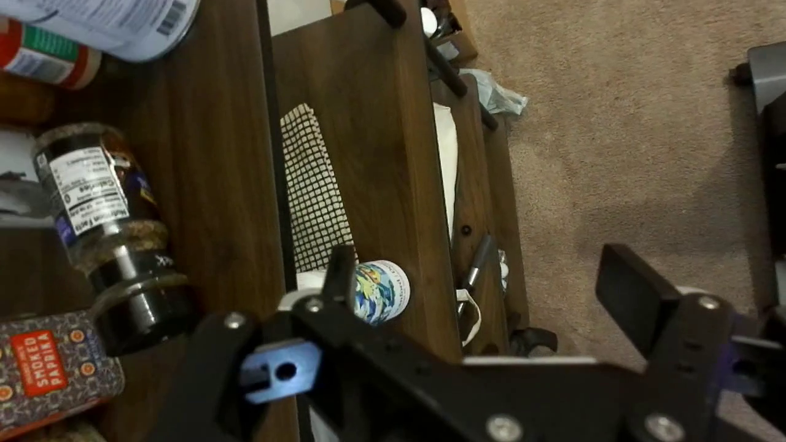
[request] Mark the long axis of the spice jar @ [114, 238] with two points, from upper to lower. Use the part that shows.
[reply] [66, 125] and [158, 343]
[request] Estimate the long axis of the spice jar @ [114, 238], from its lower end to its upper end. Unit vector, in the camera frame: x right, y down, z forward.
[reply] (-0.46, -0.87, 0.16)
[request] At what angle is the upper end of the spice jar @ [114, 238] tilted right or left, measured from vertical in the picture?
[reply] 23° left
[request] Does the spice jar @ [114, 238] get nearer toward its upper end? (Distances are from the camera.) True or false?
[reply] False
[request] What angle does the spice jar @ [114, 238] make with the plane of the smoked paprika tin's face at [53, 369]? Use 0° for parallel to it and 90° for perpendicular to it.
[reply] 1°
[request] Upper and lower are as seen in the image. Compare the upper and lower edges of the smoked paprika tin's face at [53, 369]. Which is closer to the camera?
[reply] Lower
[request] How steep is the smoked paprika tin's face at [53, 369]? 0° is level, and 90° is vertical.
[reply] 89°
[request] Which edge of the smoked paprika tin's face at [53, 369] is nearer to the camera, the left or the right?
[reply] Left
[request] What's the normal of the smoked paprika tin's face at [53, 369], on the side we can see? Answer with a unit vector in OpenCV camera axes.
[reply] (0.82, -0.47, -0.32)
